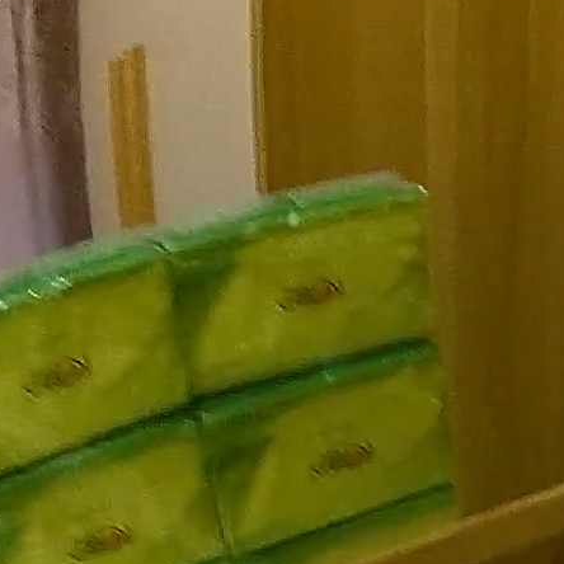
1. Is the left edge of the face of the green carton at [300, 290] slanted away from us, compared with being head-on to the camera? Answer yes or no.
No
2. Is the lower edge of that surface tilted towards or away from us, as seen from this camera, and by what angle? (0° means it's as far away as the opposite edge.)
4° away from us
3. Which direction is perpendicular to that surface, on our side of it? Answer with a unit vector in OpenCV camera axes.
(0.22, 0.07, -0.97)
